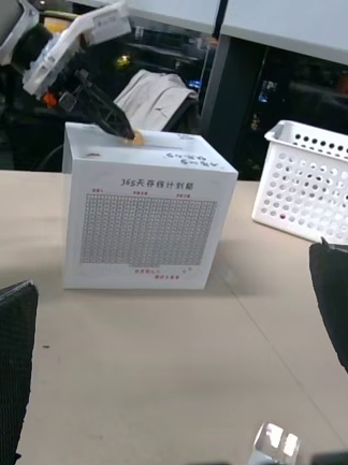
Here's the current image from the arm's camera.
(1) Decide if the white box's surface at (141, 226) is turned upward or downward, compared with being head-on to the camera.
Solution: down
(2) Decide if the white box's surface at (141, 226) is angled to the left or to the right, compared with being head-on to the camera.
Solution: right
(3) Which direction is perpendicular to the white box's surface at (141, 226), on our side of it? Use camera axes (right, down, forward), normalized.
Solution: x=0.21, y=0.38, z=-0.90
